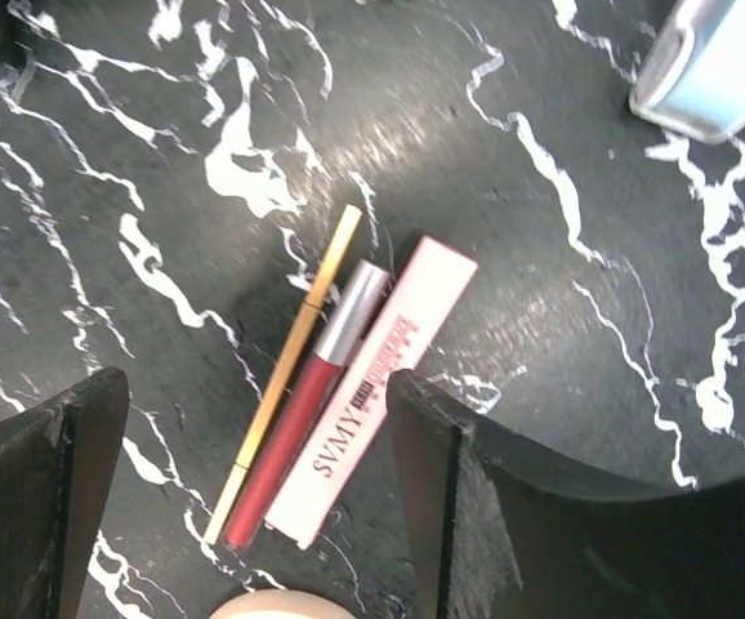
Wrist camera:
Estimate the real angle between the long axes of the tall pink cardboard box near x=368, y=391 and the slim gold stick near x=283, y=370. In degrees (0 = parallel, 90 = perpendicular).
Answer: 5°
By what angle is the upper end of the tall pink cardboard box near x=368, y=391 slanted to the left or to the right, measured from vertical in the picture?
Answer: right by 31°
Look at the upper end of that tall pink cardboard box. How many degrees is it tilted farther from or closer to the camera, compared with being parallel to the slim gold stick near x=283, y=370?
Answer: farther by 1°
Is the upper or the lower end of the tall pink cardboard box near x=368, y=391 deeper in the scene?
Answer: lower
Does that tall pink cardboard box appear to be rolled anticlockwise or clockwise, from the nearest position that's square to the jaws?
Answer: clockwise
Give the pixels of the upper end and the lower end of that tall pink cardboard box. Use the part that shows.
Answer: x=452, y=250 and x=282, y=535
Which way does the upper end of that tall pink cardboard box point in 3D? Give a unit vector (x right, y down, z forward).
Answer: [0.49, -0.86, -0.15]
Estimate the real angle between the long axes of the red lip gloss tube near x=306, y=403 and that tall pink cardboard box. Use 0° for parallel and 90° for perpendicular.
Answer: 1°
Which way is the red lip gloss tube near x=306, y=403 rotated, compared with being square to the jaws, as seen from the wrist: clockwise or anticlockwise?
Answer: clockwise
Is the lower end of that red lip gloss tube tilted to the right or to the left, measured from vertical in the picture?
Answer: left
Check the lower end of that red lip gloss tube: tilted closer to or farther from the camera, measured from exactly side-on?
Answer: farther
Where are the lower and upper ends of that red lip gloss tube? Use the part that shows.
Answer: x=228, y=548 and x=378, y=268
